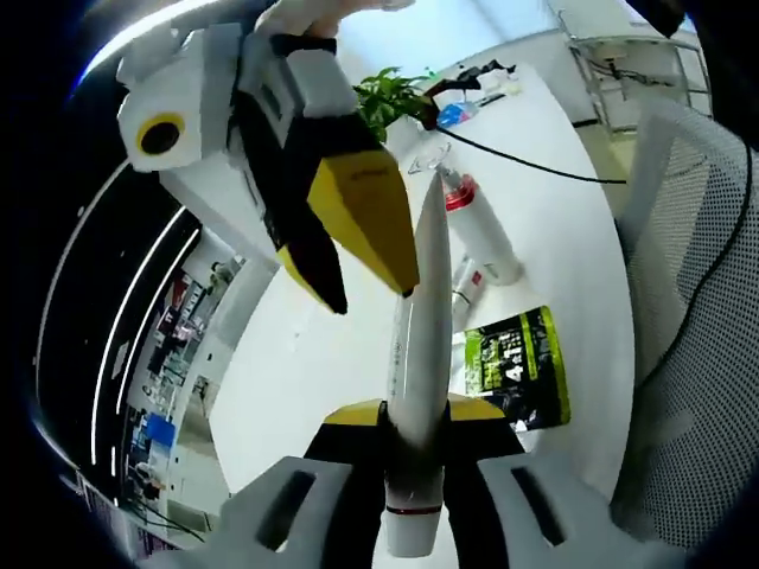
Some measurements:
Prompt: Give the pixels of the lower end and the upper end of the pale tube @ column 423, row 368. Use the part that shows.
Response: column 401, row 557 and column 434, row 173

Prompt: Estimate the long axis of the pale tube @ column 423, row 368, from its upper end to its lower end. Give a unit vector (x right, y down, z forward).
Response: (-0.12, 0.94, -0.31)

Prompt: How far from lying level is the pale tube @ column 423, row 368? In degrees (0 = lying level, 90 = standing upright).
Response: 16°

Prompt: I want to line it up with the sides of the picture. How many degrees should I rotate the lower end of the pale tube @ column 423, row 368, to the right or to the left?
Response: Turn it 5° right

